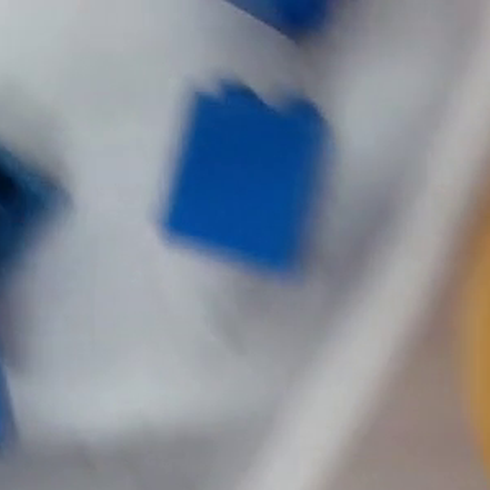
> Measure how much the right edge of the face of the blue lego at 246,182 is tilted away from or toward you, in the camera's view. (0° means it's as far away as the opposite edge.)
13 degrees toward
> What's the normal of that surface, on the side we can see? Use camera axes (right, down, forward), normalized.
[-0.22, -0.07, -0.97]
